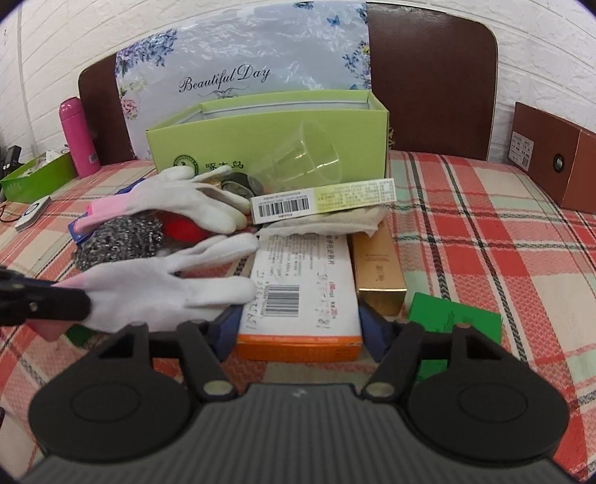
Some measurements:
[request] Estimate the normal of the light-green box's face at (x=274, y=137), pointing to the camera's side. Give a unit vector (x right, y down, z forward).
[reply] (-0.13, 0.64, -0.76)
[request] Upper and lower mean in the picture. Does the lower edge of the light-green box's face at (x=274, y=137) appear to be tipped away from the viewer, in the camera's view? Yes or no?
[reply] Yes
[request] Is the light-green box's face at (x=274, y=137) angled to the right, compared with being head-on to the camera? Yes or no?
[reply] No
